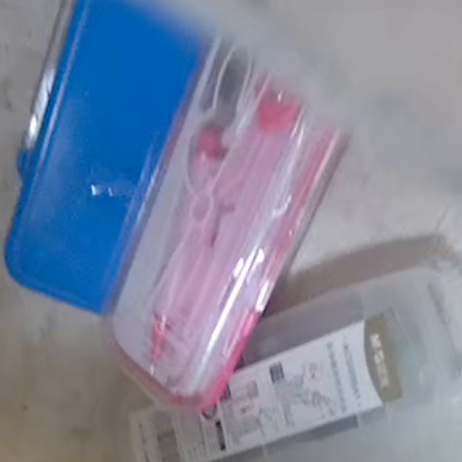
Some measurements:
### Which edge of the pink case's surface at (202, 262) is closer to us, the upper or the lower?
The upper edge.

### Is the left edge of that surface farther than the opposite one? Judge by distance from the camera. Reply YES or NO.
YES

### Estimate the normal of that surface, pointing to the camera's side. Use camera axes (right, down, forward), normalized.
(-0.49, 0.11, -0.86)

